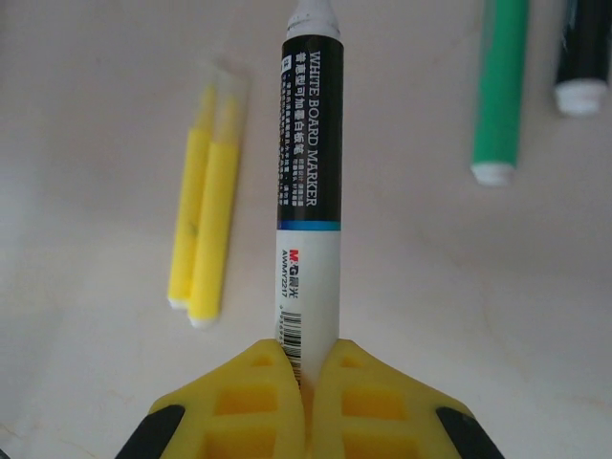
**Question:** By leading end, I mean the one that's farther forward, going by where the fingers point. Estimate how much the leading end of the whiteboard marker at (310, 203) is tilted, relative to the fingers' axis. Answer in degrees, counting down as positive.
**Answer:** -64

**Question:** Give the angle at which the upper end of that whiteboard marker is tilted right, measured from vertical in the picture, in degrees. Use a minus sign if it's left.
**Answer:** 1

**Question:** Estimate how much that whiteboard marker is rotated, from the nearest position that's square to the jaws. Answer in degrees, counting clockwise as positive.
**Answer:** 0

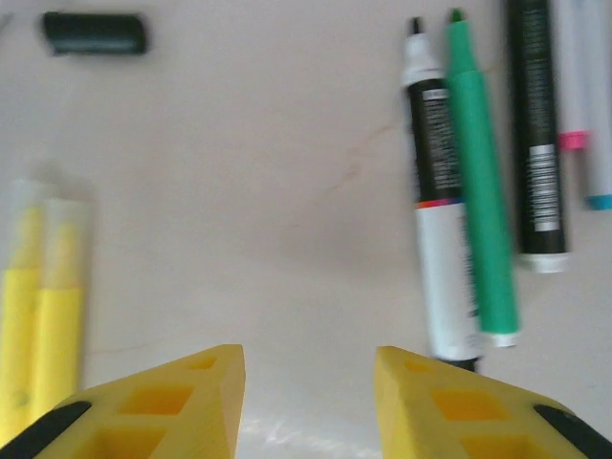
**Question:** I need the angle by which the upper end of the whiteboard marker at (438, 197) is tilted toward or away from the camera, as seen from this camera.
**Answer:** 0°

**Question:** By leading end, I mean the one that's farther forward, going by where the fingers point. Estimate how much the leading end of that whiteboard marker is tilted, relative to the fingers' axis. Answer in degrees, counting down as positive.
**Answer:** -66

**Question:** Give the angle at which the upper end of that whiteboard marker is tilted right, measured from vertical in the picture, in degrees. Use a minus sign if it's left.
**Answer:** -7

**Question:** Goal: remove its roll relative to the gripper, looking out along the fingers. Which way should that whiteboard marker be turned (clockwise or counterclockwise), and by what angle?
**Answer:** Turn it clockwise by 8°

